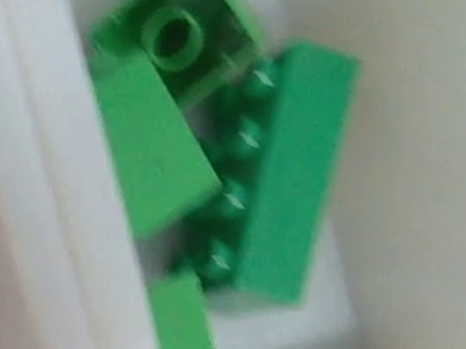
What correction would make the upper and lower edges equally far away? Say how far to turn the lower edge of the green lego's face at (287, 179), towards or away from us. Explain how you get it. Normal (right, down, forward): [0.46, -0.22, -0.86]
Result: turn it away from us by 14 deg
